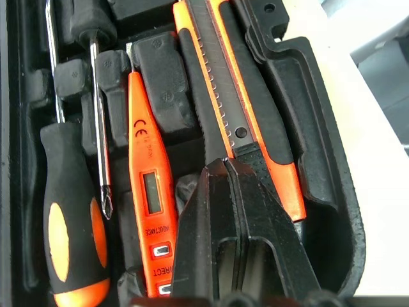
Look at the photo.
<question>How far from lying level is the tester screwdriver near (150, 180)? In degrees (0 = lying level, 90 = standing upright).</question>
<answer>1 degree</answer>
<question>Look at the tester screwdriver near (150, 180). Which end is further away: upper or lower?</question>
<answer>Upper</answer>
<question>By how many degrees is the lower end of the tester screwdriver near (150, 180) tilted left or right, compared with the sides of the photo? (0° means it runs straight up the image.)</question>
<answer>7 degrees right</answer>
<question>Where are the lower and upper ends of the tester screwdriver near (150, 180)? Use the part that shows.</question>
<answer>(164, 295) and (137, 71)</answer>
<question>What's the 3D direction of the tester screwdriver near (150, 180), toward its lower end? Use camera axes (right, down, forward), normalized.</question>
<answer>x=0.18, y=0.95, z=-0.27</answer>
